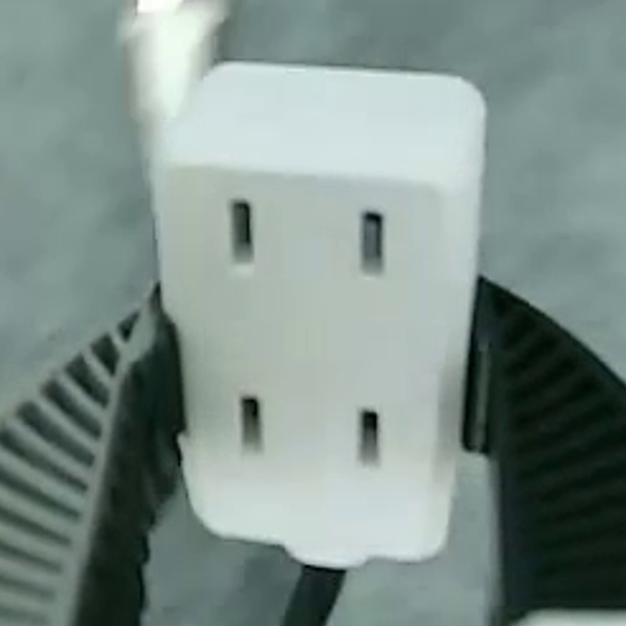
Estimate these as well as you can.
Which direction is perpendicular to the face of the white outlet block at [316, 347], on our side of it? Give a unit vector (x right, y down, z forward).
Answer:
x=-0.16, y=0.58, z=-0.80
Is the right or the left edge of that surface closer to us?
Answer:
The right edge
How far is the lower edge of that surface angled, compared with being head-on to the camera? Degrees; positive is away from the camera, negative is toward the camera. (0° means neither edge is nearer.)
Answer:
37
